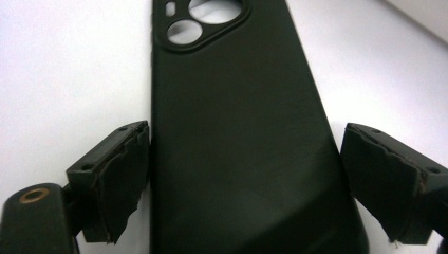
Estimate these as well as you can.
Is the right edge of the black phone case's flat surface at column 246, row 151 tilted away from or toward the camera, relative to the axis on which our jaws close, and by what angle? 0°
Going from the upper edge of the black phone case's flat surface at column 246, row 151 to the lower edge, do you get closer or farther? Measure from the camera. Closer
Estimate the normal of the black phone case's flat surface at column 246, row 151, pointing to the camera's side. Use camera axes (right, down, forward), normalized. x=-0.01, y=-0.41, z=-0.91
